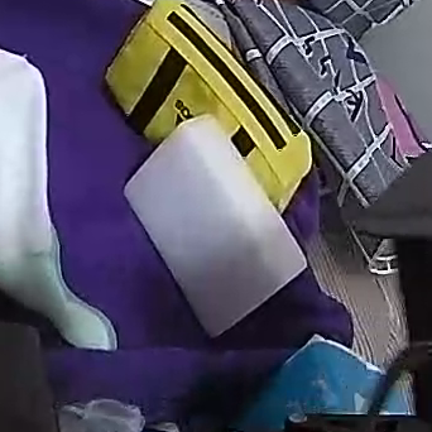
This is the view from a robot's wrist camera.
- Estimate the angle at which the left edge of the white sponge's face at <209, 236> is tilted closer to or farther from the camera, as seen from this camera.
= farther from the camera by 26°
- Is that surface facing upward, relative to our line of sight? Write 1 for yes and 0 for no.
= 0
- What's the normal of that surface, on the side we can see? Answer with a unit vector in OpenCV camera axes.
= [-0.41, 0.20, -0.89]
